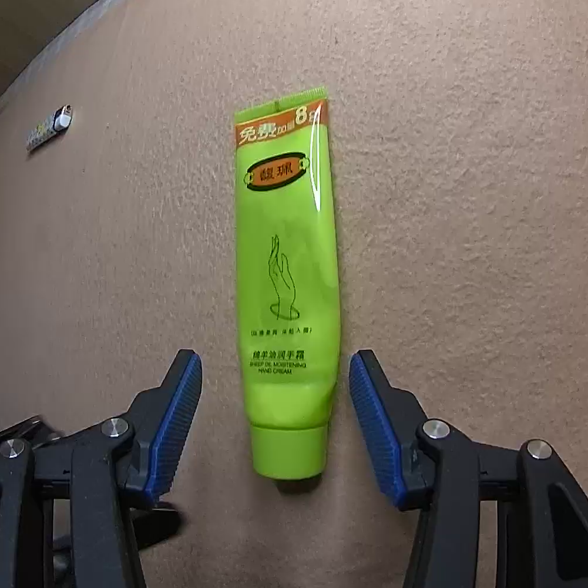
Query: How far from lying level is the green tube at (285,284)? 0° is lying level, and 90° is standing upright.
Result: 5 degrees.
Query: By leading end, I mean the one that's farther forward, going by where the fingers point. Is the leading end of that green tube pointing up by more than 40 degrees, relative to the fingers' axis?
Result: Yes.
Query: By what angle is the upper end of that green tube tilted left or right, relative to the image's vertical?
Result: 2 degrees left.
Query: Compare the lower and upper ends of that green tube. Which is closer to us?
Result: The lower end.
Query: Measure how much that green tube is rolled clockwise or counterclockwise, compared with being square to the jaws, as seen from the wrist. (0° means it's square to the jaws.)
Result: 2 degrees counterclockwise.
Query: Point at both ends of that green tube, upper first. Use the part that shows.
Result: (277,88) and (290,479)
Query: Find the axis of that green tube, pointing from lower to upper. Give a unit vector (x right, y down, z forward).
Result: [-0.04, -0.99, 0.14]
